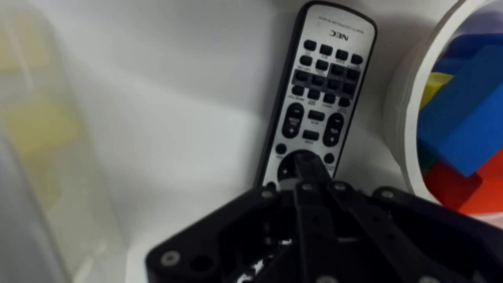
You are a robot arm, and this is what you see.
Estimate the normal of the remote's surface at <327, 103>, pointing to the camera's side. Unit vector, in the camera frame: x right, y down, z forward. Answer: (0.17, 0.24, -0.96)
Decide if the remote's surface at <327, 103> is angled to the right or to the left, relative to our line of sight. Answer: To the right
